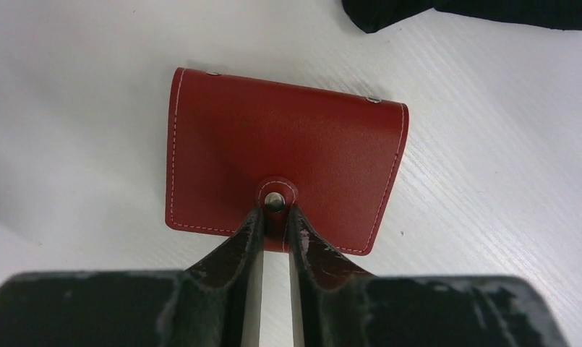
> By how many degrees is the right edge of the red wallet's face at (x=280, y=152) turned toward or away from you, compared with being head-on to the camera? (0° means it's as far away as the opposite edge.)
away by 2°
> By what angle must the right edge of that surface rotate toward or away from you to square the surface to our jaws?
turn it toward me by 2°
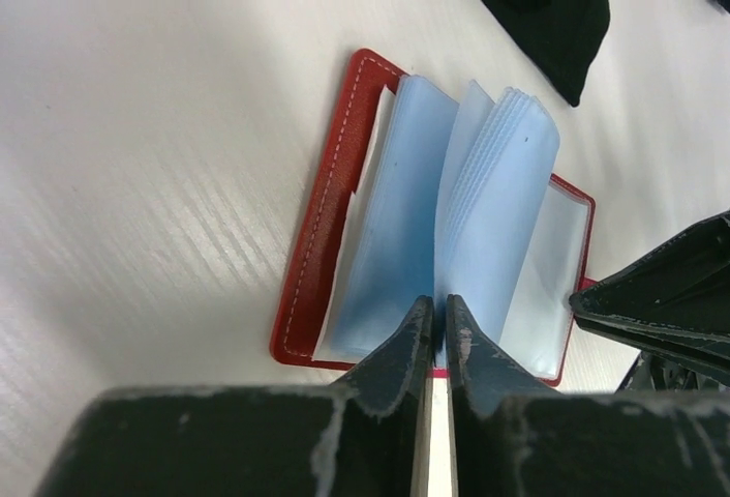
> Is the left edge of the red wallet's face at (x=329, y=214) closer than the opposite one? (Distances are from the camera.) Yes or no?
yes
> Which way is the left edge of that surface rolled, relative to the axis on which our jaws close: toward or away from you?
toward
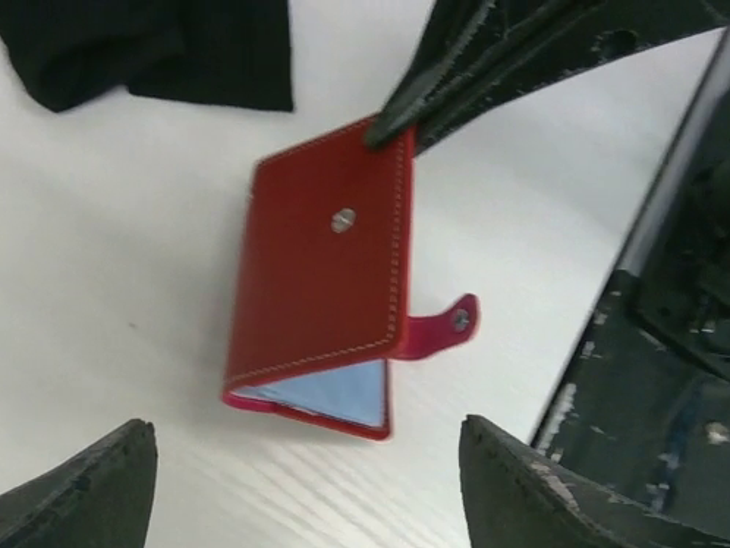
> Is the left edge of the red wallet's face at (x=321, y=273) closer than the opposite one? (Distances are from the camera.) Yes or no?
no
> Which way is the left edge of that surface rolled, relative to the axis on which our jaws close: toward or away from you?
away
